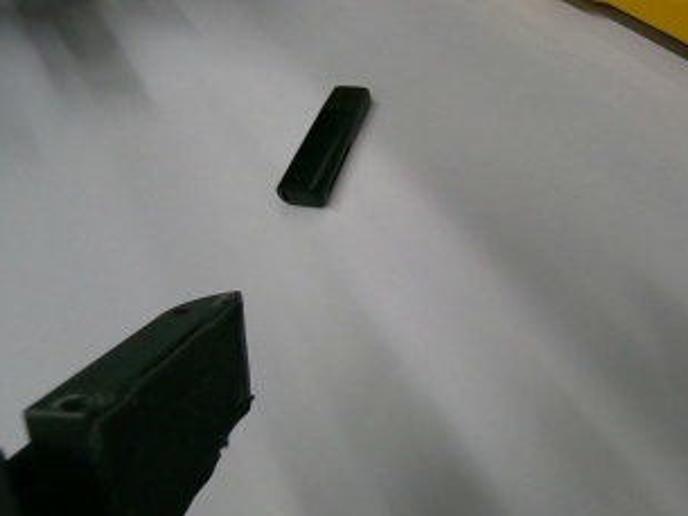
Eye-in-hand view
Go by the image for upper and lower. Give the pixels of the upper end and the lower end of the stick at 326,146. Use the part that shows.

359,84 and 294,206

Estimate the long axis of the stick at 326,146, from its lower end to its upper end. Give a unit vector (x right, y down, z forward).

(0.34, -0.80, 0.50)

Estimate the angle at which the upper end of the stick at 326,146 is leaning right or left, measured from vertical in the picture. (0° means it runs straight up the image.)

right by 28°

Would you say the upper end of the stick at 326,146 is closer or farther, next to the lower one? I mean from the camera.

farther

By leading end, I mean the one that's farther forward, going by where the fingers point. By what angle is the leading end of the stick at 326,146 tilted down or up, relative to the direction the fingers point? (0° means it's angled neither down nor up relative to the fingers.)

up by 39°

